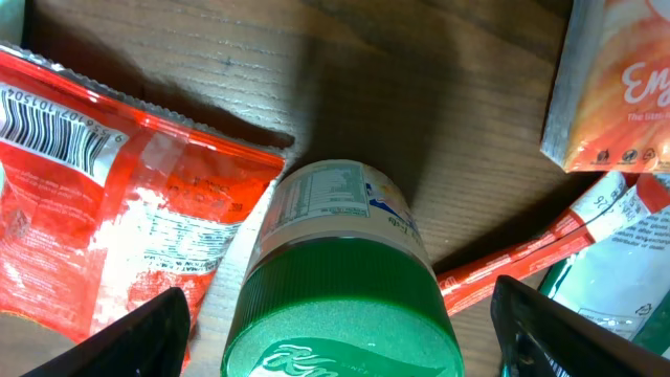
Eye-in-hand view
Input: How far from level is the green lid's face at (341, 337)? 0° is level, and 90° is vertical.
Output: 5°
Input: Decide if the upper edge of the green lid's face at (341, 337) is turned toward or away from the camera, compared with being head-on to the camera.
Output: toward the camera
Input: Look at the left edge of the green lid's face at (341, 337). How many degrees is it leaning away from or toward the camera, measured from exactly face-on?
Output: toward the camera by 1°
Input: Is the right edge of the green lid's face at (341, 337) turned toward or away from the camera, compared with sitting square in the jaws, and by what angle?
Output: 0°
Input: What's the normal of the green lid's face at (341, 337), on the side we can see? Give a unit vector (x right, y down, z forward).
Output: [0.00, 0.38, -0.93]
